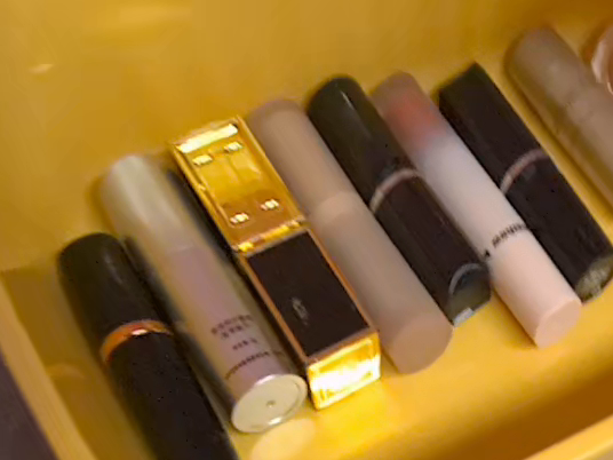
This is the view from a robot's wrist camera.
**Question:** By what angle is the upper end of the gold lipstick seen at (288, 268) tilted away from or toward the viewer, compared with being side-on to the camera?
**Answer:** 37° away

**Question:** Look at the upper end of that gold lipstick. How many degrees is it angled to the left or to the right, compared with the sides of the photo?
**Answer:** 30° left

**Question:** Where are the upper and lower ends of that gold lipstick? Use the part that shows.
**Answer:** (206, 125) and (358, 391)

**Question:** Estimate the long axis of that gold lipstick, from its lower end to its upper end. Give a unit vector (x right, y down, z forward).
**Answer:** x=-0.42, y=-0.67, z=0.61

